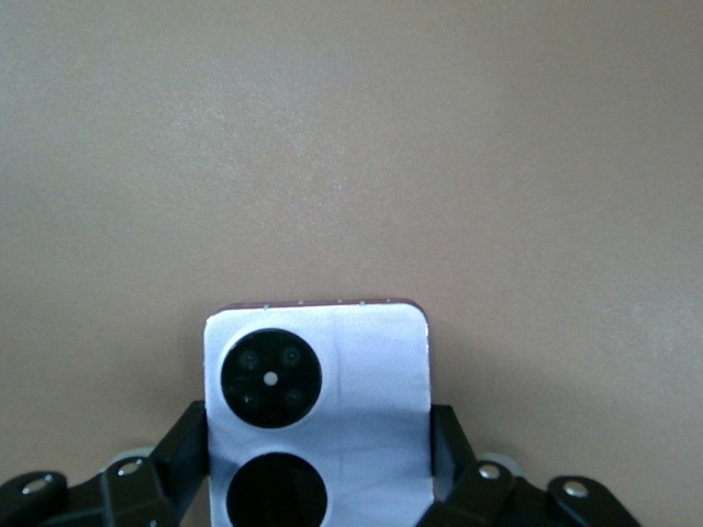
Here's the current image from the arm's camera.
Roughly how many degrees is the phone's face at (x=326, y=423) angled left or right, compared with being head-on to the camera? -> 2° right
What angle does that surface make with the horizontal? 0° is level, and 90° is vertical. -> 3°
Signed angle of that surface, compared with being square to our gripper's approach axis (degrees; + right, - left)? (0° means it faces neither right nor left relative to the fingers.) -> 5
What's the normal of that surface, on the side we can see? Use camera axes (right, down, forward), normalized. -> (0.08, -0.03, -1.00)
